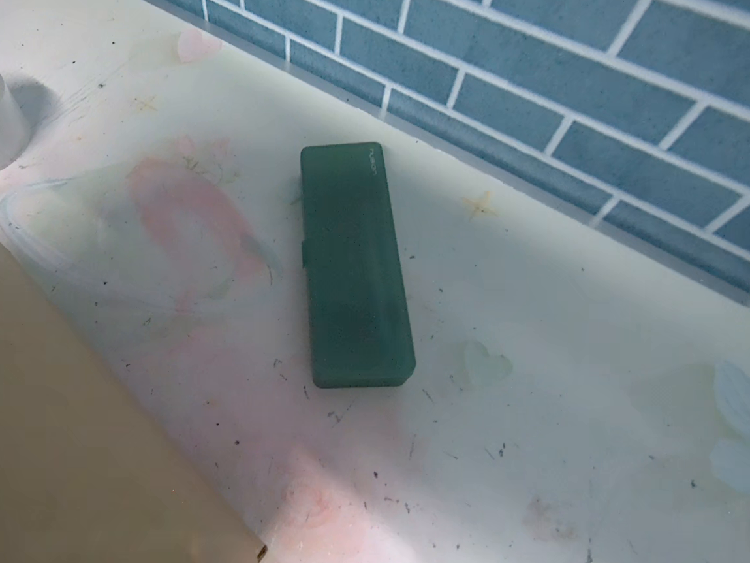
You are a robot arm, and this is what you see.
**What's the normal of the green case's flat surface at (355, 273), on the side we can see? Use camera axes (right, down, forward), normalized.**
[0.15, -0.54, -0.83]

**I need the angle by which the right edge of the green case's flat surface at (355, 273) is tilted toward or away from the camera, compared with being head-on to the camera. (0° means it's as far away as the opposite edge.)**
away from the camera by 8 deg

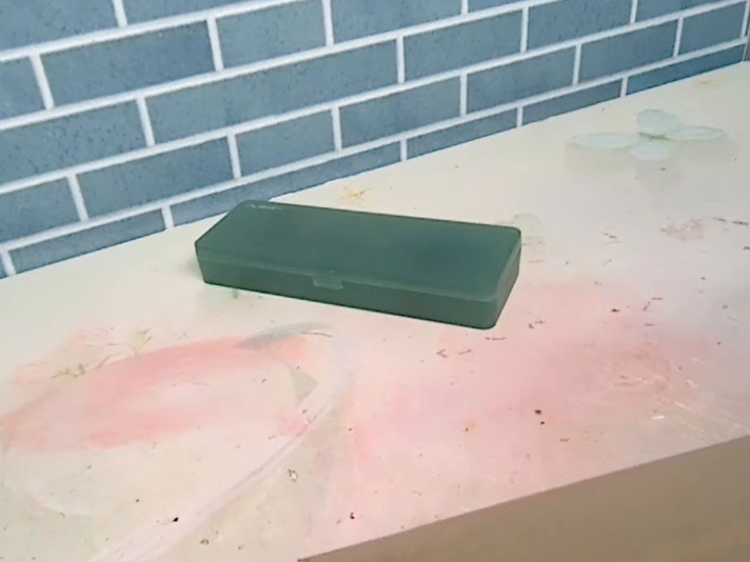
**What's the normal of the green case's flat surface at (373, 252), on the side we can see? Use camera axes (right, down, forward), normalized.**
[-0.10, -0.82, -0.56]

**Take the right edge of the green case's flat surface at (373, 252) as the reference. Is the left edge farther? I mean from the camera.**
yes

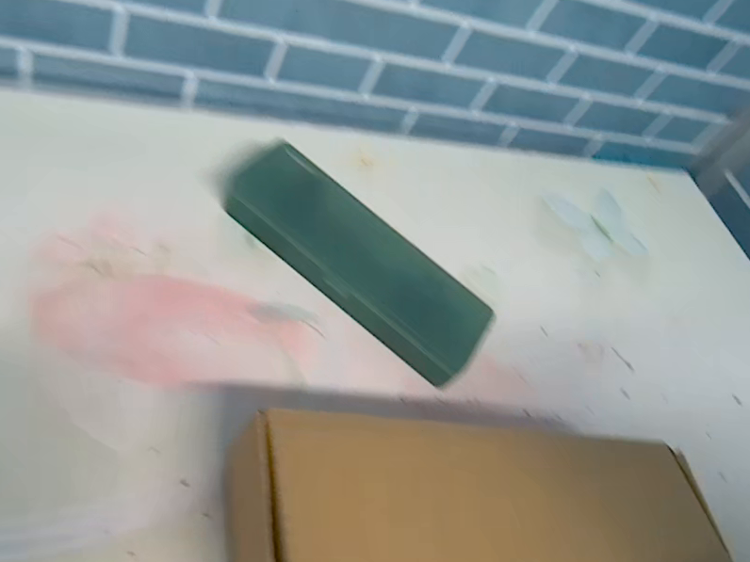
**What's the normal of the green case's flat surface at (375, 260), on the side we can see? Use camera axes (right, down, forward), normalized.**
[0.43, -0.58, -0.70]

